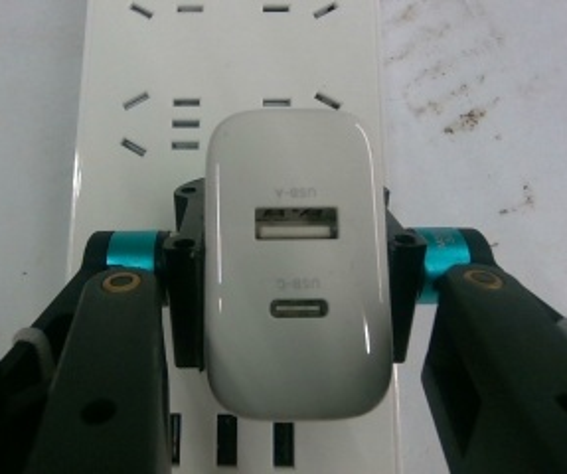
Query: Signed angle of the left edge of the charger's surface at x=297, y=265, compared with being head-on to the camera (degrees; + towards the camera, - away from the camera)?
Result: 4
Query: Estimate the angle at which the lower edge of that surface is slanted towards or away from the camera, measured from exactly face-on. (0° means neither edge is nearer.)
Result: 7 degrees towards
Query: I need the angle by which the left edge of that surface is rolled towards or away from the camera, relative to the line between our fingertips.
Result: 3 degrees away
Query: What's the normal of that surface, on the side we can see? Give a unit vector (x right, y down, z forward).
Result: (0.04, -0.19, -0.98)
